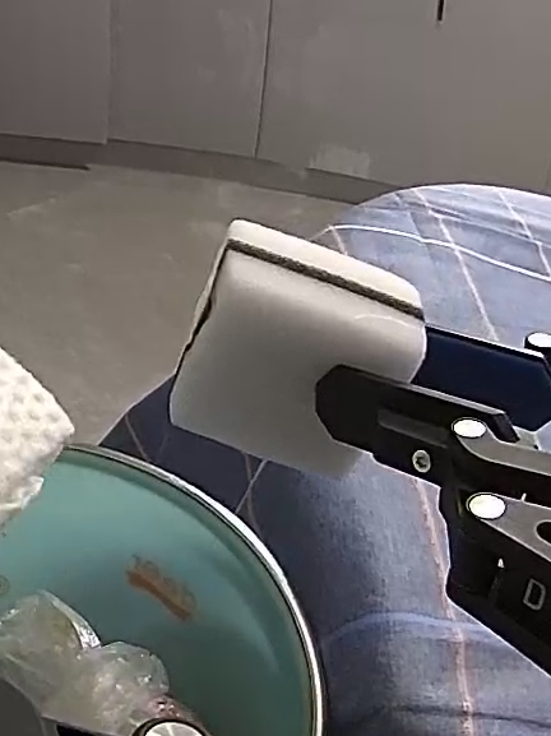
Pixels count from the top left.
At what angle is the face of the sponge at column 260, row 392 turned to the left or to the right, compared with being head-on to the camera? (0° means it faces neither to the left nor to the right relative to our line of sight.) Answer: To the left by 6°
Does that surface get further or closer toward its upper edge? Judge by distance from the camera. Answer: Closer
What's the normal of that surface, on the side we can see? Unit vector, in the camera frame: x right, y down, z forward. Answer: [-0.05, 0.68, -0.73]
